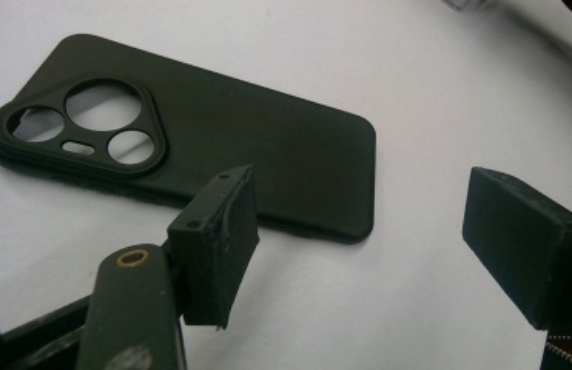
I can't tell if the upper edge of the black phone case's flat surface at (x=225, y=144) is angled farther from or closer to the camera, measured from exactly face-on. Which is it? farther
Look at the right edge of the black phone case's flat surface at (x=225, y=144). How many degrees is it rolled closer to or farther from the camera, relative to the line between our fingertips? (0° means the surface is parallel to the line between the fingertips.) 18° farther
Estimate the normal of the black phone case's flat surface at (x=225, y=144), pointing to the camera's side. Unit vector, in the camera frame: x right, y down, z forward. (0.21, -0.46, -0.86)
